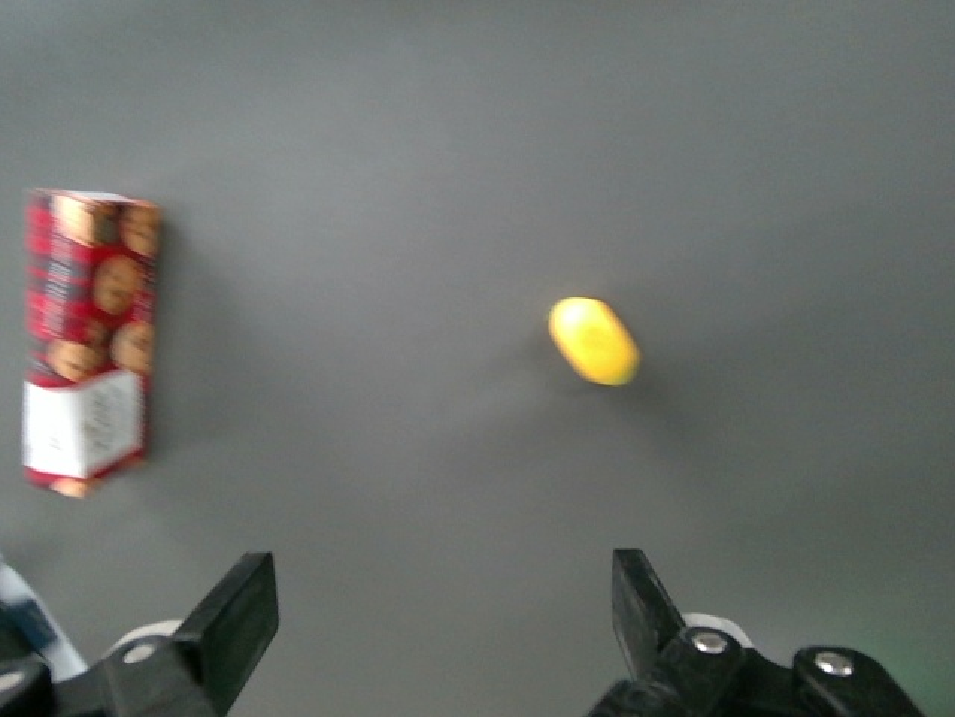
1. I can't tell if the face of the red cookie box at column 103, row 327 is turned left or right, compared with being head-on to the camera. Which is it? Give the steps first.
Normal (right, down, forward): x=0.94, y=0.23, z=-0.23
Result: Right
